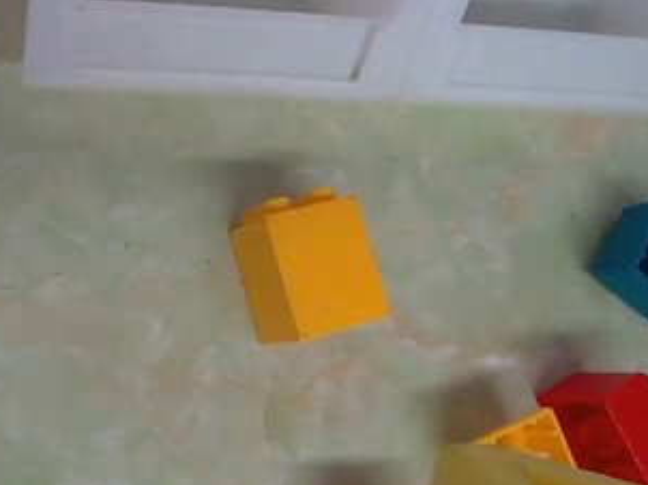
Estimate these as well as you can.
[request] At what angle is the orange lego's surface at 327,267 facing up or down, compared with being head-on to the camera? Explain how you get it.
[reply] Normal (right, down, forward): [0.43, -0.15, -0.89]
Result: 8 deg up
